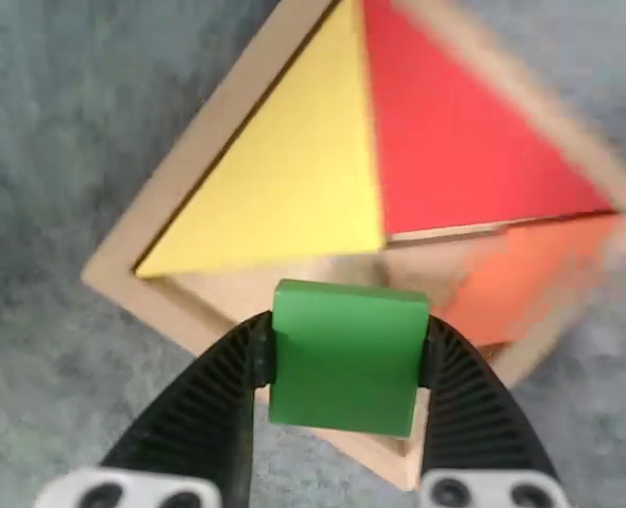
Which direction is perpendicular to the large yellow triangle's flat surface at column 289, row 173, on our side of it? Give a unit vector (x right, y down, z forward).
x=0.01, y=0.20, z=-0.98
